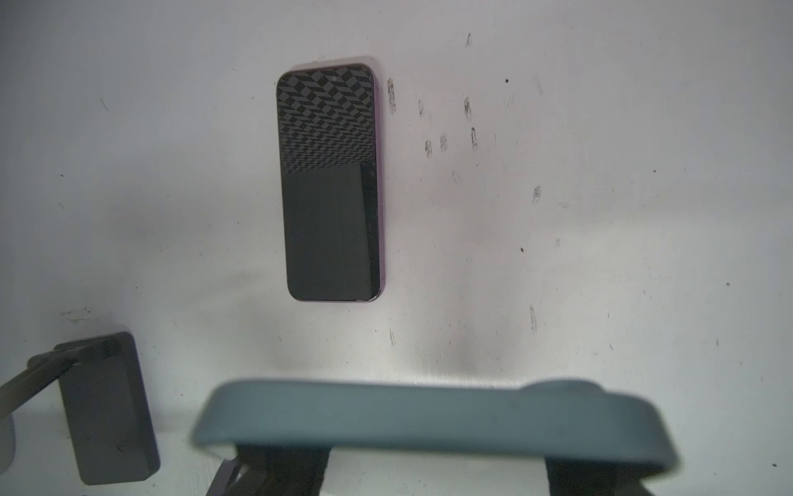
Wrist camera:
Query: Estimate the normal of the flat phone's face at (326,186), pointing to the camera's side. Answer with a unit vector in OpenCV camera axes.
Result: x=-0.23, y=0.03, z=-0.97
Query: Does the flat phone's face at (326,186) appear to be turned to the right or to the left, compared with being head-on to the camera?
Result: Left
